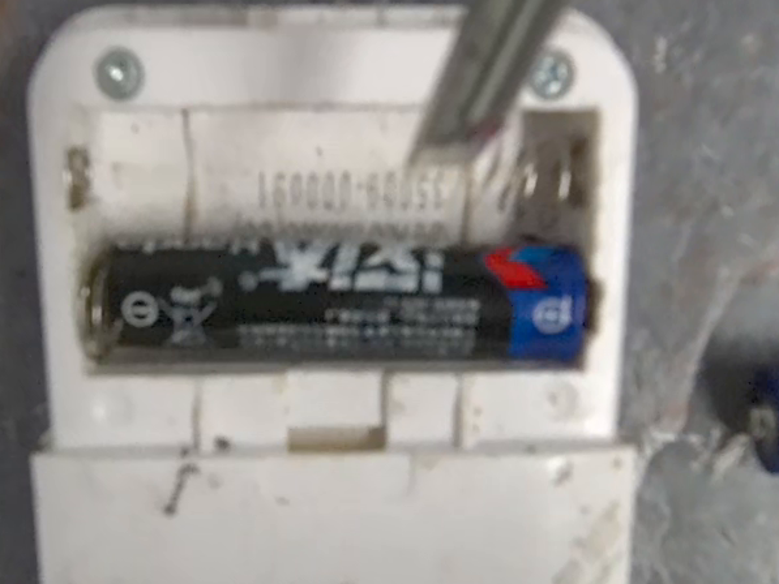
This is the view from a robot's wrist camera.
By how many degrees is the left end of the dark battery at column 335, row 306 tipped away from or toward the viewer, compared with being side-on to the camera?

1° toward

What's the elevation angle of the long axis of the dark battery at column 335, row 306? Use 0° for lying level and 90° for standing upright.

7°

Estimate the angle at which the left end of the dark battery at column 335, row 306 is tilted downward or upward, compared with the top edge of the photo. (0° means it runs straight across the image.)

1° up

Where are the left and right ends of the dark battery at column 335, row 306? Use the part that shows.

column 81, row 300 and column 589, row 311

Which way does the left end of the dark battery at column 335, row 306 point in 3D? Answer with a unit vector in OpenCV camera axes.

[-1.00, -0.02, -0.07]

